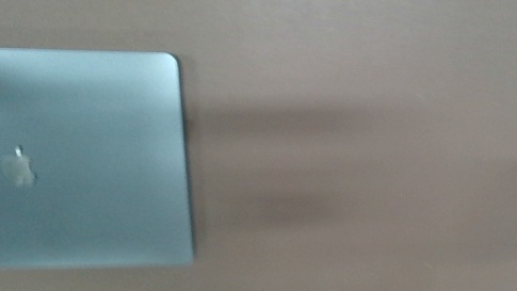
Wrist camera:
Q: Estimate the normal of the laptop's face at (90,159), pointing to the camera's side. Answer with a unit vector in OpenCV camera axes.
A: x=-0.10, y=0.24, z=-0.96
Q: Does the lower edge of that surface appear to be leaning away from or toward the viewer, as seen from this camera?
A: away
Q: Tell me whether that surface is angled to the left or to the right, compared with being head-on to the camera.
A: left
